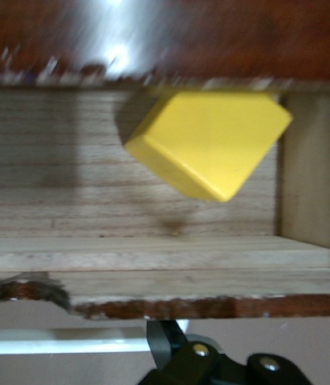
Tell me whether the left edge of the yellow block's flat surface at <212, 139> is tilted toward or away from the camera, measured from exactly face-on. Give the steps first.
Normal (right, down, forward): x=0.32, y=0.02, z=-0.95
Result: Toward

